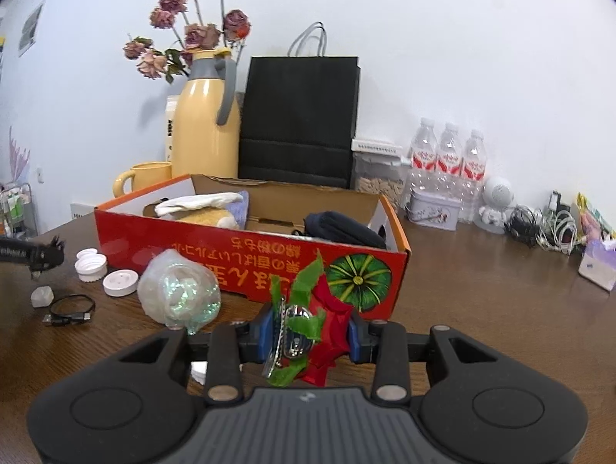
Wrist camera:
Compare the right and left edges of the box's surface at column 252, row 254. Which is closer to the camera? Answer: the right edge
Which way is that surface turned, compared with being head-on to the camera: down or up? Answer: down
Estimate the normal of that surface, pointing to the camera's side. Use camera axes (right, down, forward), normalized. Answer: (-0.15, 0.37, -0.92)
